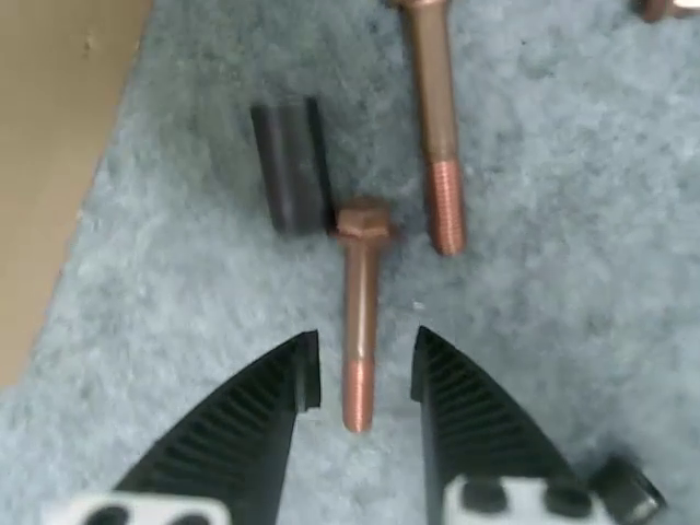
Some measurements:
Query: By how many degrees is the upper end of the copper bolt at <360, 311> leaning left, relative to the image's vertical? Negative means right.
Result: -1
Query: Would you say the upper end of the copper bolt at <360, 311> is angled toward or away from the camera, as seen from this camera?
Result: Toward
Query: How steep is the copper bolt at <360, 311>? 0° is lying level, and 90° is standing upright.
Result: 7°
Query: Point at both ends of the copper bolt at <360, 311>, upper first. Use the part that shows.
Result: <363, 197> and <357, 431>
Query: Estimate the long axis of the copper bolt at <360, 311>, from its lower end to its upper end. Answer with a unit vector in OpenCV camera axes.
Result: (0.01, -0.92, -0.38)
